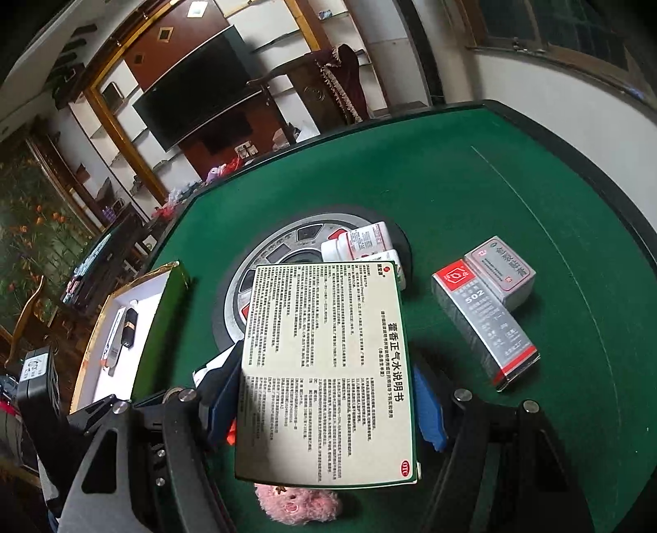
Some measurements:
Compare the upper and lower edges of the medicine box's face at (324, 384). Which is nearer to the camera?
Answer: The lower edge.
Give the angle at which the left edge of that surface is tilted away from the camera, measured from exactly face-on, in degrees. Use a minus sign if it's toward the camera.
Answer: 4
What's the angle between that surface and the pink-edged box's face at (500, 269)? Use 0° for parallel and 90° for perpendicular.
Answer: 26 degrees.
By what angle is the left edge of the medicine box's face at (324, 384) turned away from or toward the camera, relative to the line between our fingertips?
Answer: Away from the camera by 4 degrees.
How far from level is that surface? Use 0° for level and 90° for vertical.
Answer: 19 degrees.
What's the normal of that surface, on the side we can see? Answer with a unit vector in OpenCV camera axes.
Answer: (-0.06, -0.59, -0.81)
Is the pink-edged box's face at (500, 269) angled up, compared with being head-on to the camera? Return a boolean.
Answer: True
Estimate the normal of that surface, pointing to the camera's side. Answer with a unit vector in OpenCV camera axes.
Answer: (-0.49, -0.55, -0.68)
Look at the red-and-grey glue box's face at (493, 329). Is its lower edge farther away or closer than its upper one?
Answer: Closer.
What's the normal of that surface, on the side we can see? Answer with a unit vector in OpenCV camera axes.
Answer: (-0.40, -0.61, -0.68)
